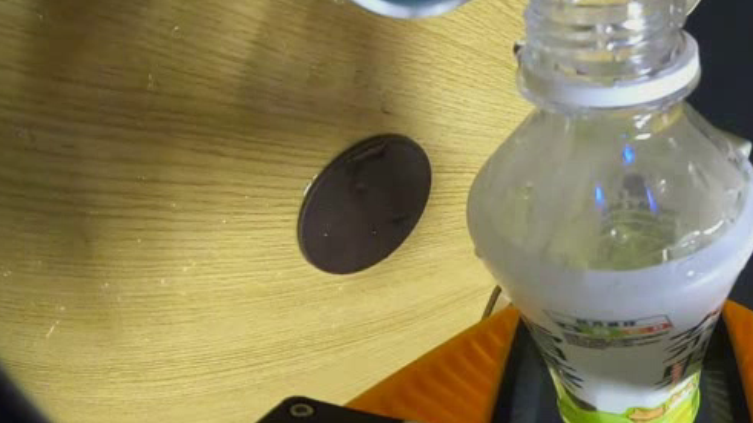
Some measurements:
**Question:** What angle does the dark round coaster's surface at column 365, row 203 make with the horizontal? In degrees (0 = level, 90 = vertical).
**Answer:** 1°.

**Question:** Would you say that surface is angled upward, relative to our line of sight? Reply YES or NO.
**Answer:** NO

